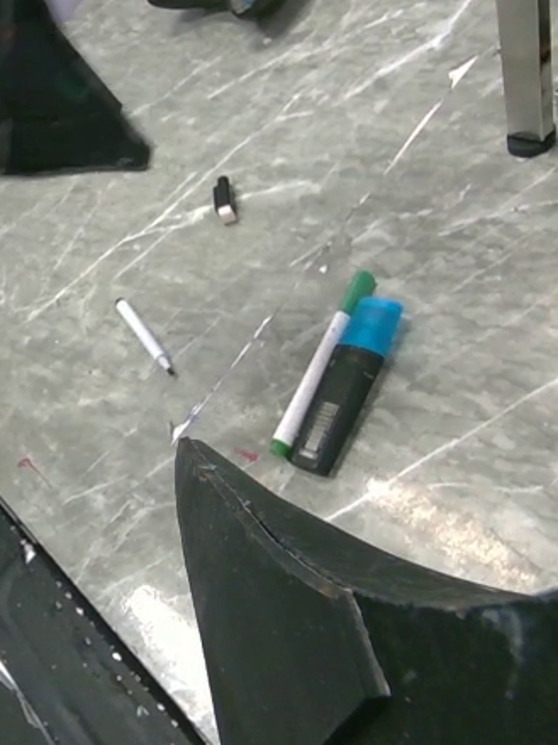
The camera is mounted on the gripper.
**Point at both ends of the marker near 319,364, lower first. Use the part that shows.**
275,454 and 364,270

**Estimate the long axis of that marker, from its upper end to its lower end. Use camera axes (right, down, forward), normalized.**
[-0.40, 0.85, -0.34]

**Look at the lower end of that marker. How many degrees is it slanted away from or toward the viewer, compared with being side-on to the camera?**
22 degrees toward

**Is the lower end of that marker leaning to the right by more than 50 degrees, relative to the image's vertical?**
no

